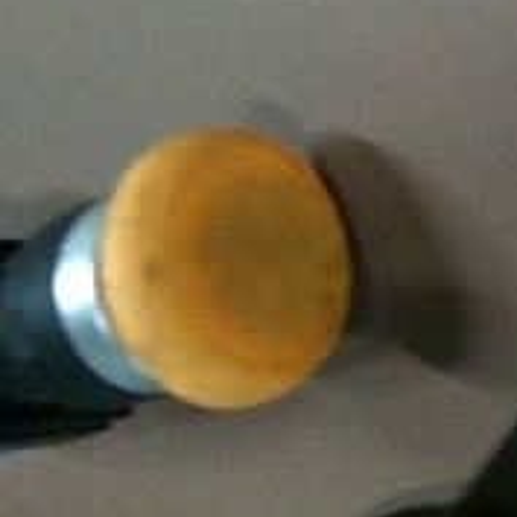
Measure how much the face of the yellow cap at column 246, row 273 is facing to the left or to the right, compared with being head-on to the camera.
43 degrees to the right

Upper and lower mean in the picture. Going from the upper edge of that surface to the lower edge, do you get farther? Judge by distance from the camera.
No

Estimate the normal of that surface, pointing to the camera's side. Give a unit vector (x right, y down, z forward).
[0.67, -0.18, -0.72]

